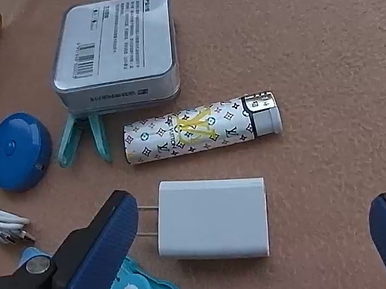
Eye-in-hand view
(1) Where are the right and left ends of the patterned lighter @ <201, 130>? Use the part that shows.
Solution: <278, 110> and <124, 149>
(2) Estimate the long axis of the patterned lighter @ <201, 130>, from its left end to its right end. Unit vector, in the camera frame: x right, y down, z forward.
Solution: (0.96, -0.24, -0.16)
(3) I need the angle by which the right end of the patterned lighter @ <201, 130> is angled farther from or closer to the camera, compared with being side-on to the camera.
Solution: Closer to the camera by 8 deg.
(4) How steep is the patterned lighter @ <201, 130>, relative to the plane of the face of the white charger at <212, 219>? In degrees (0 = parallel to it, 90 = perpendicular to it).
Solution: 2 deg.
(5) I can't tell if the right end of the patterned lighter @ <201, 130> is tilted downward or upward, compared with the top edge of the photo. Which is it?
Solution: Upward.
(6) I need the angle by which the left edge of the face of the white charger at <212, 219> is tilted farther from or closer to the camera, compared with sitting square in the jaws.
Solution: Farther from the camera by 3 deg.
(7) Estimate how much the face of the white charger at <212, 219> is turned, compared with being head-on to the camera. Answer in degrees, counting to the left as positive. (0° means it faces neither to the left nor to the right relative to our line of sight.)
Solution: 9
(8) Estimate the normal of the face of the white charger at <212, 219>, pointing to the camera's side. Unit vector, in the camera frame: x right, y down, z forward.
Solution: (-0.21, -0.33, -0.92)
